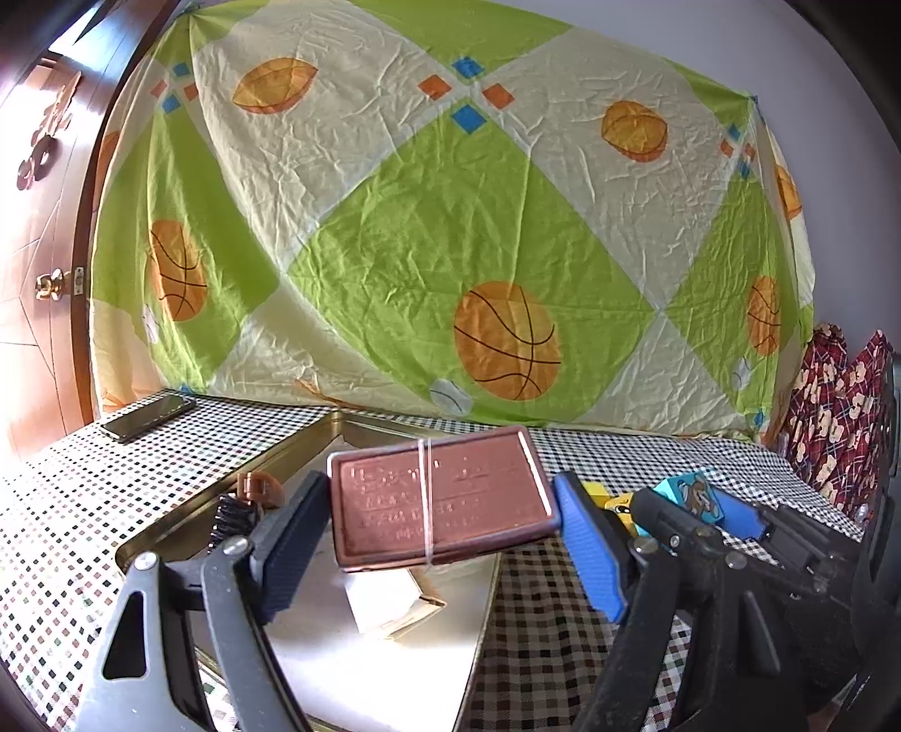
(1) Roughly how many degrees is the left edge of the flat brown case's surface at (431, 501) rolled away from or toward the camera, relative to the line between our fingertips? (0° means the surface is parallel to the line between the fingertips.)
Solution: 1 deg away
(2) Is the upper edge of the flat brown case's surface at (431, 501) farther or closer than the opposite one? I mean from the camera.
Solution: farther
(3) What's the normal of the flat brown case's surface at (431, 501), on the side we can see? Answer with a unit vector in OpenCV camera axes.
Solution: (0.02, -0.64, -0.77)
